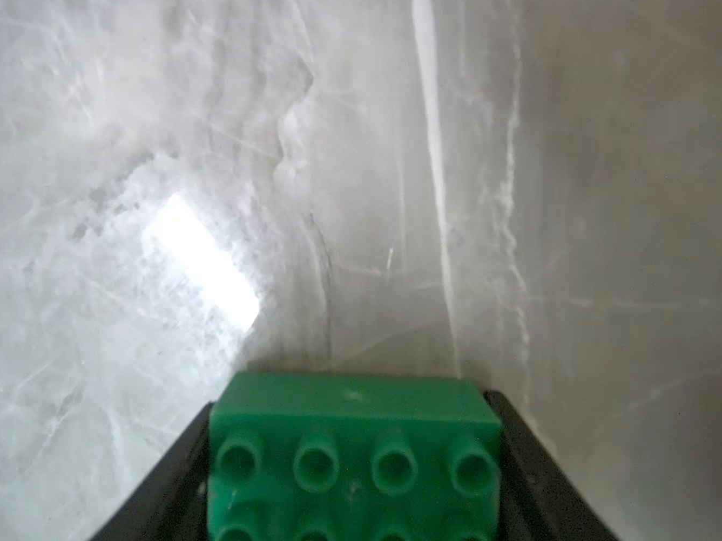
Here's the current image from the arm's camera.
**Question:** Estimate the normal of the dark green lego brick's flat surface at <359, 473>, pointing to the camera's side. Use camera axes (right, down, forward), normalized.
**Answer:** x=0.05, y=0.09, z=-0.99

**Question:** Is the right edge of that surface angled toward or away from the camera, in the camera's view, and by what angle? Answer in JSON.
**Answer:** {"direction": "away", "degrees": 3}

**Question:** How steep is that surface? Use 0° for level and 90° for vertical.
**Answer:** 11 deg

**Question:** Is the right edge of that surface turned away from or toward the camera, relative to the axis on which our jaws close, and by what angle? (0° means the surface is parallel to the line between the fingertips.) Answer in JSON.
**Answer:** {"direction": "toward", "degrees": 1}

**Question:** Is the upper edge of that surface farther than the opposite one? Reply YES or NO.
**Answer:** NO

